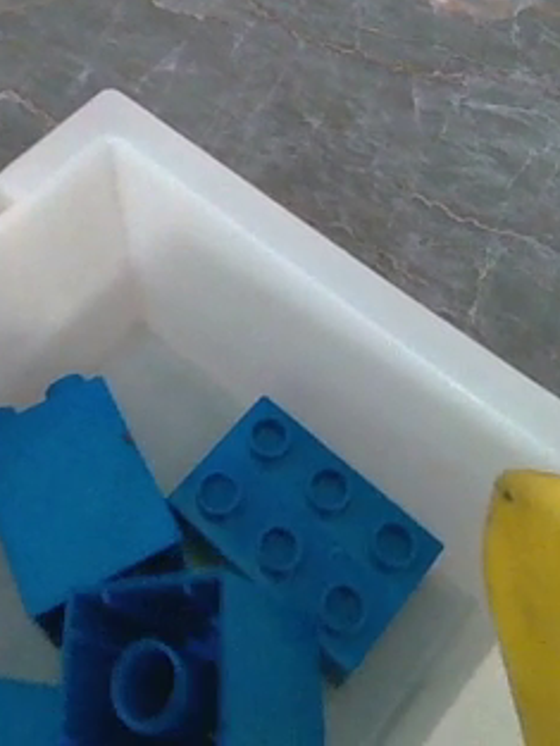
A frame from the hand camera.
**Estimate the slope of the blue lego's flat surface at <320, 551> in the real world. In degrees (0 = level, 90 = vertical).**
4 deg.

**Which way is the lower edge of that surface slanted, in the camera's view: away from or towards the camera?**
Towards.

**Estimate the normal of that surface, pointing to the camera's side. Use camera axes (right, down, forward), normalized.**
x=0.00, y=-0.36, z=-0.93

